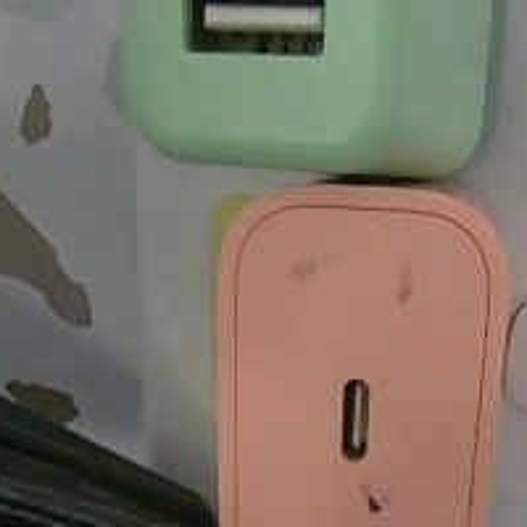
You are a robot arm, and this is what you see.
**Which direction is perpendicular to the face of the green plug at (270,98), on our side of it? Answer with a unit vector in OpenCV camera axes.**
x=-0.34, y=0.10, z=-0.93

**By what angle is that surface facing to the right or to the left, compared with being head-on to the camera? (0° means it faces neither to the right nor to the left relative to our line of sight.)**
left by 19°

